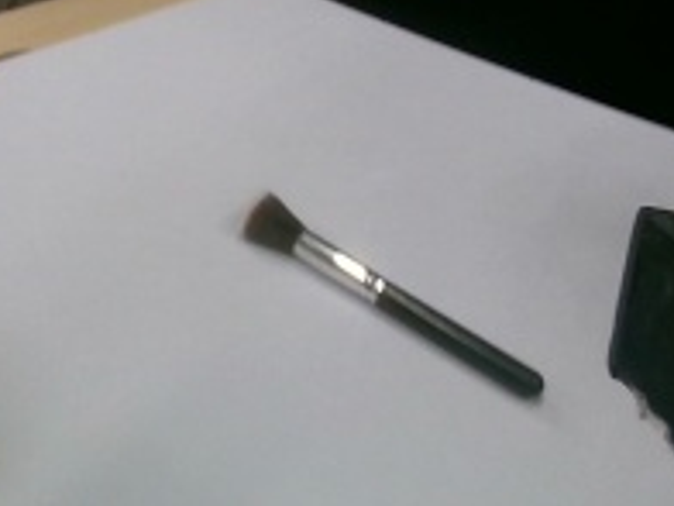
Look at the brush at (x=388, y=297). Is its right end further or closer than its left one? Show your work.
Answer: Ends: right (x=540, y=392); left (x=253, y=213)
Axis, left to right (right, down, forward): (0.80, 0.49, -0.34)
Result: closer
